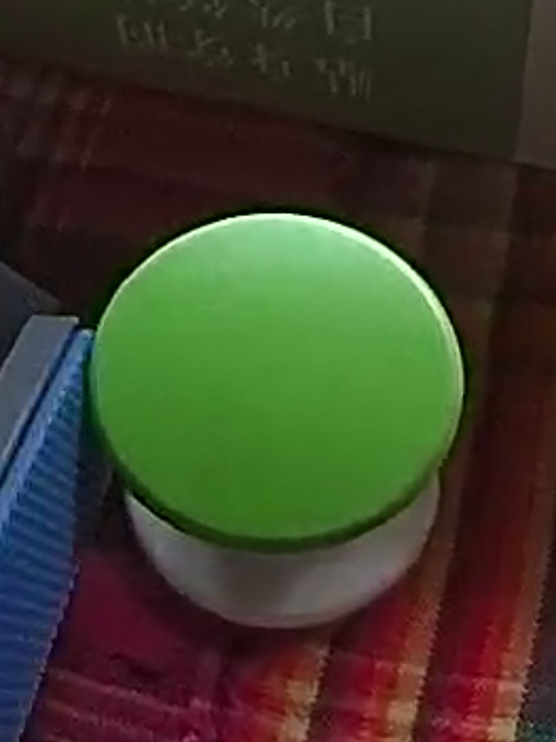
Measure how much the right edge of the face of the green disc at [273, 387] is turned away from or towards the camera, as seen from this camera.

Towards by 3 degrees.

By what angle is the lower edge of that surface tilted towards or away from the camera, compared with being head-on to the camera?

Towards by 21 degrees.

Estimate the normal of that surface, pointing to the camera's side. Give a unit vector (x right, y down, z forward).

[-0.05, -0.37, -0.93]

